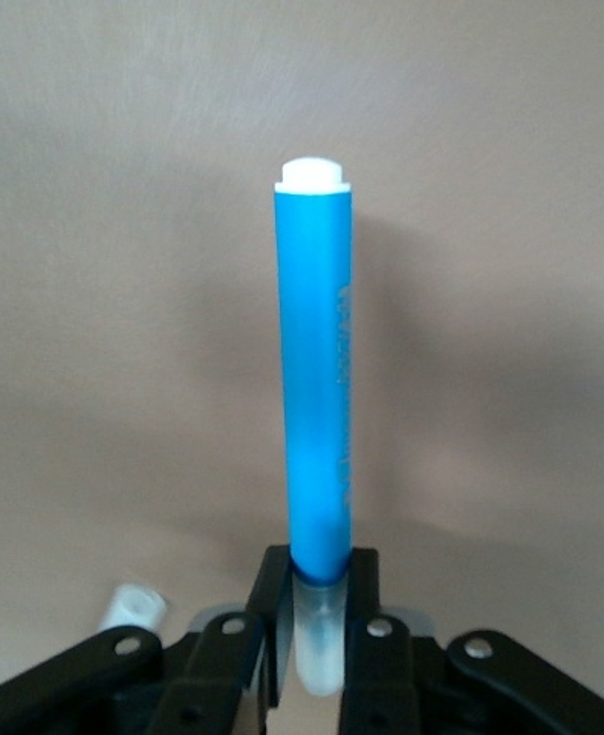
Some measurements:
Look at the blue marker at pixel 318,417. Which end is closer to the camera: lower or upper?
upper
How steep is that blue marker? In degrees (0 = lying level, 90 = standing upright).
10°
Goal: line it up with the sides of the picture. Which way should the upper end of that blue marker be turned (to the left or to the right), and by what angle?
turn it right by 1°
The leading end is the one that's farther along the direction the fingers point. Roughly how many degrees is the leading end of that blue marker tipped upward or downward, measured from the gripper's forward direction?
down by 72°
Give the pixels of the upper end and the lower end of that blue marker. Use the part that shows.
314,158 and 323,693
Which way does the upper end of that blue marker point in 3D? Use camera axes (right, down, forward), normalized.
(-0.03, -0.91, -0.42)
